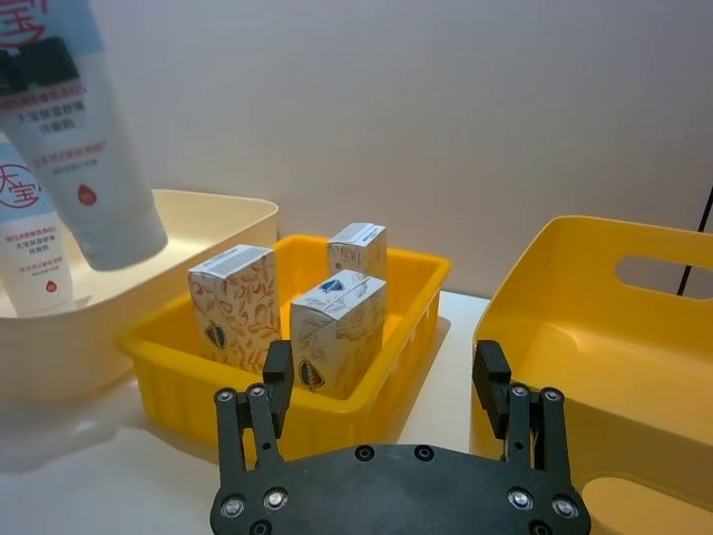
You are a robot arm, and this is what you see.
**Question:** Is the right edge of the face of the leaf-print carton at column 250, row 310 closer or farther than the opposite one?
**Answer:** Farther.

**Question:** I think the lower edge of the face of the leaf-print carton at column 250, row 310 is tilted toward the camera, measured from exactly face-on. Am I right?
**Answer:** No.

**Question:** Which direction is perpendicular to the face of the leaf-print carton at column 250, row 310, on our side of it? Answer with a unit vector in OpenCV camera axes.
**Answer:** (0.91, 0.14, -0.40)

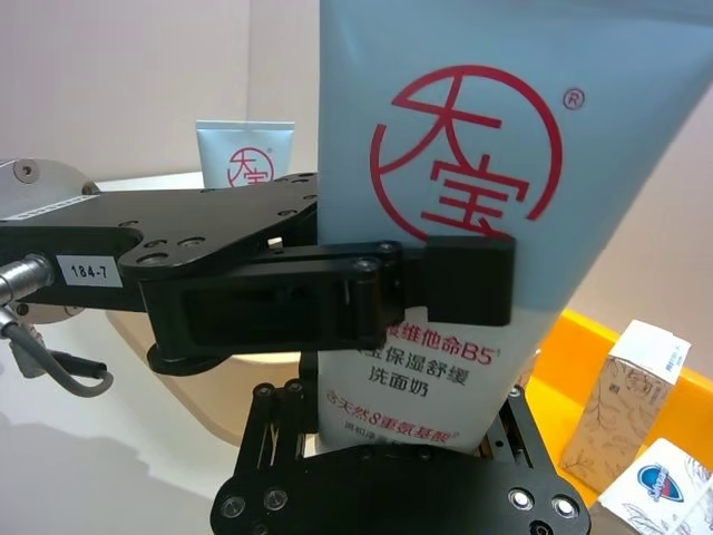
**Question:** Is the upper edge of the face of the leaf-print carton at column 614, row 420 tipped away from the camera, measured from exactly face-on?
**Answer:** No.

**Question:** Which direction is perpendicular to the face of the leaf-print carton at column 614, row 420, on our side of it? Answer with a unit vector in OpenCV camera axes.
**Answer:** (-0.72, 0.25, -0.65)

